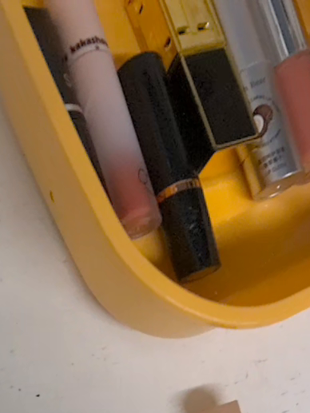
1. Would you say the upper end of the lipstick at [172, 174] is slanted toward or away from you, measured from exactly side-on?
Away.
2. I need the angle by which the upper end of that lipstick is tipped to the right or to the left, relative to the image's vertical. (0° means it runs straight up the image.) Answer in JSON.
{"direction": "left", "degrees": 17}
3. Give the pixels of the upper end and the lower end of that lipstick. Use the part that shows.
[136, 55] and [202, 276]
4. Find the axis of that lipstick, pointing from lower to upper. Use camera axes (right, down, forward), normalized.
[-0.32, -0.89, 0.31]
